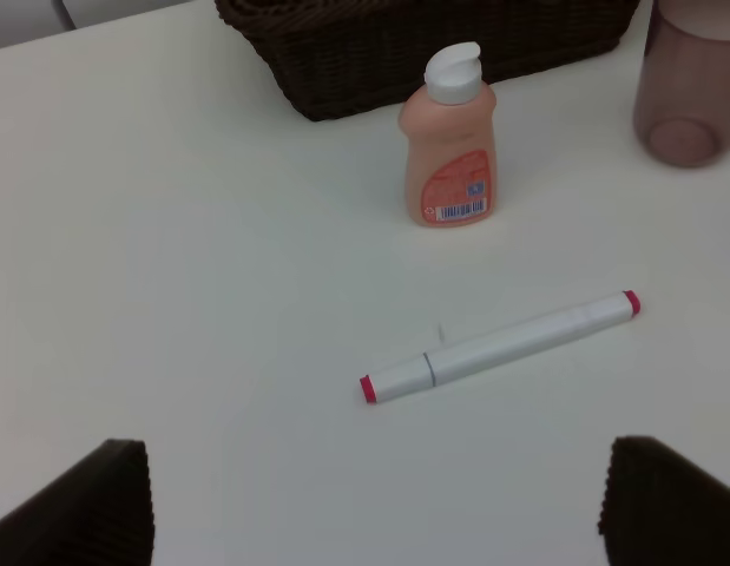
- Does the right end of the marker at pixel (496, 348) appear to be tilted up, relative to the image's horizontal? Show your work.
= Ends: right (640, 302); left (363, 392)
Result: yep
